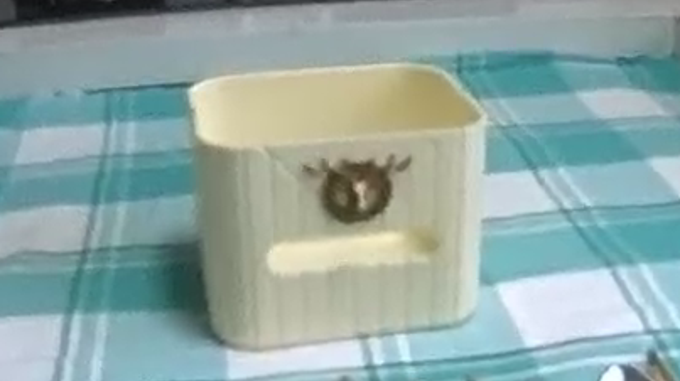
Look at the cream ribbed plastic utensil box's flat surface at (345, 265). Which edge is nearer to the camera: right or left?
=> the left edge
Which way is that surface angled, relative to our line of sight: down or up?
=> down
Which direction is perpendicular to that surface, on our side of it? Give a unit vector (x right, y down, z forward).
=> x=0.20, y=0.39, z=-0.90
